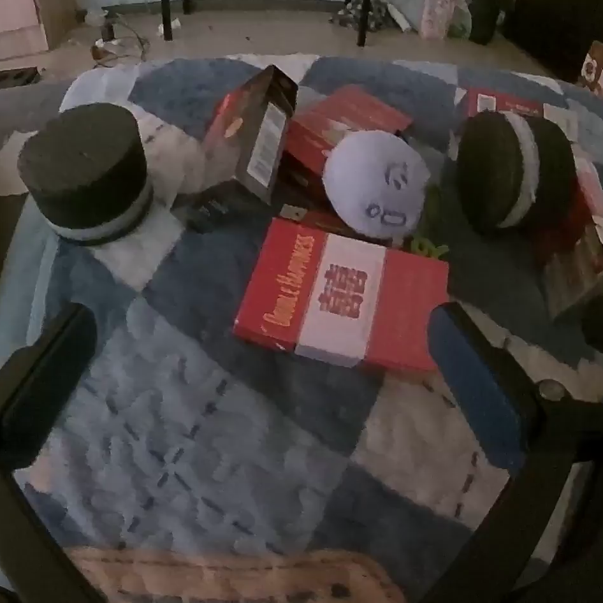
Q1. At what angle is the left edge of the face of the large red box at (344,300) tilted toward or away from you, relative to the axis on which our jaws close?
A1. 3° away from me

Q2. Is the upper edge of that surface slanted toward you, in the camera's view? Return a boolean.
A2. False

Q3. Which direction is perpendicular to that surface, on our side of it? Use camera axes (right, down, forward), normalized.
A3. x=0.05, y=-0.34, z=-0.94

